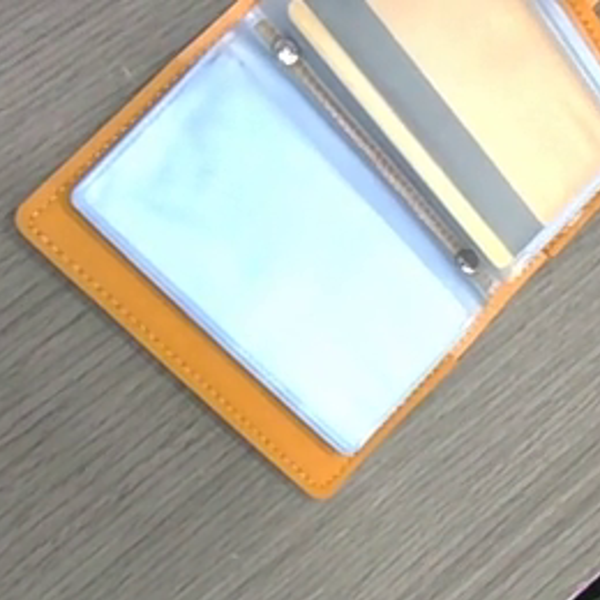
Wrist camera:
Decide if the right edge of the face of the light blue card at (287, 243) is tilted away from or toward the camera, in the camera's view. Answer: away
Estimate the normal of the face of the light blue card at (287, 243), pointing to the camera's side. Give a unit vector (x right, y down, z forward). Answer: [0.19, -0.03, -0.98]
